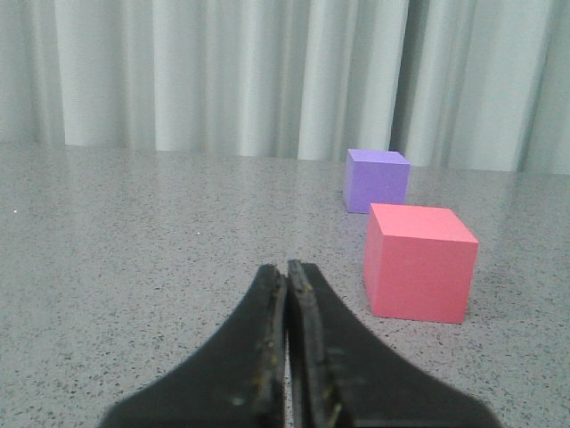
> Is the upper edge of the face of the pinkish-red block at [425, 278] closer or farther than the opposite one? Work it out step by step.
Normal (right, down, forward): x=-0.08, y=0.37, z=-0.92
Result: closer
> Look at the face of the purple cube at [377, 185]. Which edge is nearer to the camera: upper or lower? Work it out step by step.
Normal (right, down, forward): x=-0.01, y=0.39, z=-0.92
Result: the upper edge
